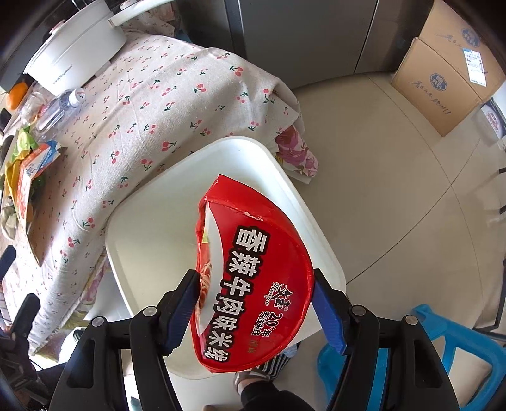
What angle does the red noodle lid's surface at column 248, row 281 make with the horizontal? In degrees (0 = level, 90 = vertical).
16°

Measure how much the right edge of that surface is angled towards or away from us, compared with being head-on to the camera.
0°

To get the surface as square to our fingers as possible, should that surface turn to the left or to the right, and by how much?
turn it 2° left

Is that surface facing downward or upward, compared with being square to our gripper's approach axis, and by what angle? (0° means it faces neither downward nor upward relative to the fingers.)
9° up

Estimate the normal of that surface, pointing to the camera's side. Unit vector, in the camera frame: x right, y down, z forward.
(0.02, 0.02, -1.00)

